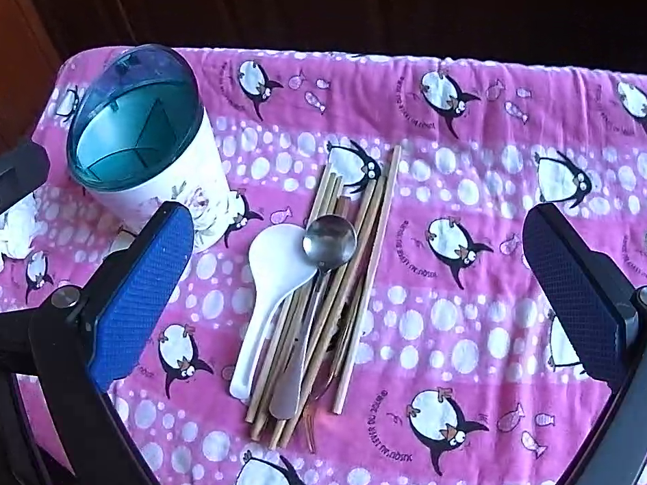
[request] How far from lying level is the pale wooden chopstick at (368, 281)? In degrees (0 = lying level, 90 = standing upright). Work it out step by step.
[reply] Ends: lower (334, 413); upper (398, 145)
Axis, upper to lower (right, down, forward): x=-0.27, y=0.87, z=-0.41
Up: x=-0.17, y=-0.49, z=-0.86
Result: 2°
